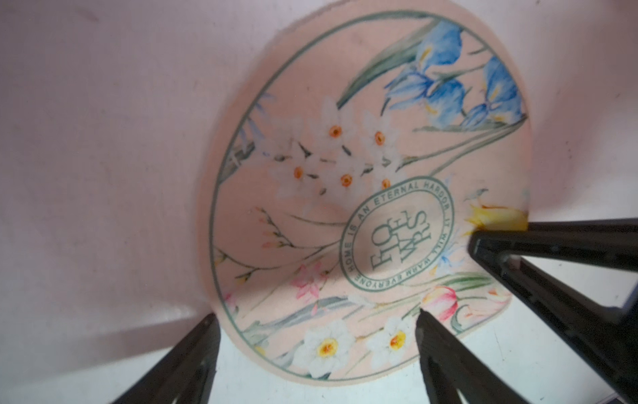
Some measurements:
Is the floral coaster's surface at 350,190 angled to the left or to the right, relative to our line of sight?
To the right.
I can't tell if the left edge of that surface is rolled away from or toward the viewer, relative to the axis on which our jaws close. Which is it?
Toward the viewer.
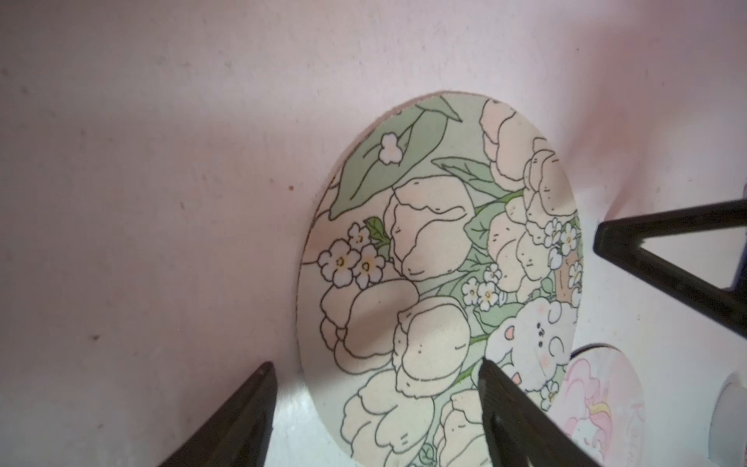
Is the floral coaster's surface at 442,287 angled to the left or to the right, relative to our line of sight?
To the right.
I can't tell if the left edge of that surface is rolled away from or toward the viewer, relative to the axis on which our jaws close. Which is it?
Toward the viewer.
